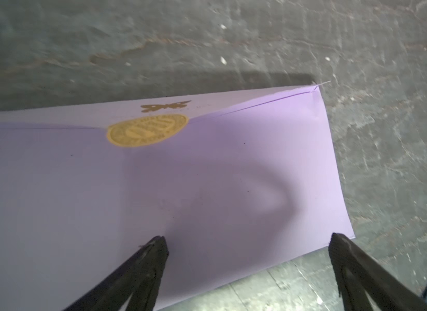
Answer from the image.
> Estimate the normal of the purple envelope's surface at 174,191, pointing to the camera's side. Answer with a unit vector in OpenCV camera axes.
x=0.05, y=-0.09, z=-0.99
